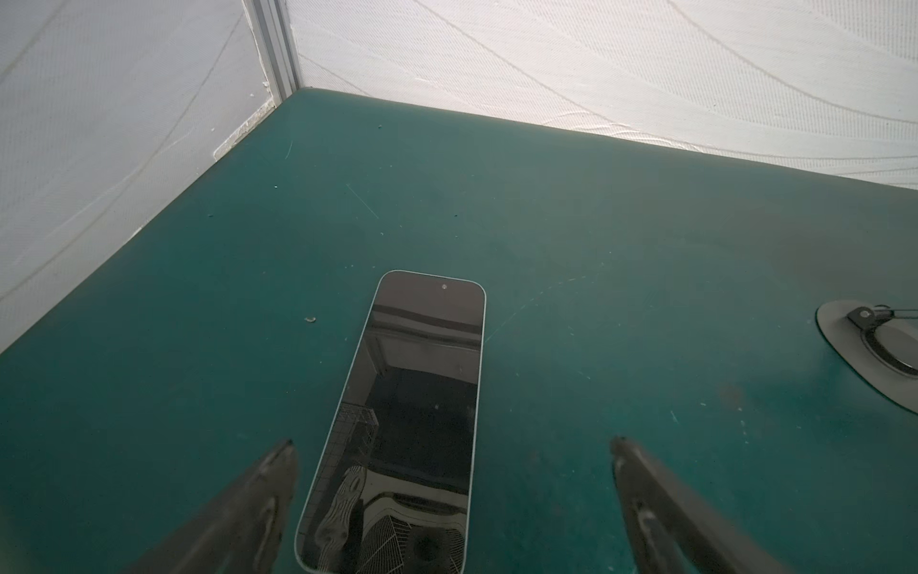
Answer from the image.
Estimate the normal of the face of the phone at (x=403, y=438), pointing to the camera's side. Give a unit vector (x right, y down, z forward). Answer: x=0.07, y=-0.61, z=-0.79
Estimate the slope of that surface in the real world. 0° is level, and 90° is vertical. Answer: 2°
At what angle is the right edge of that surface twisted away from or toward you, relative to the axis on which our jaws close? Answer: 3° away from me
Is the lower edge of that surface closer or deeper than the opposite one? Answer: closer
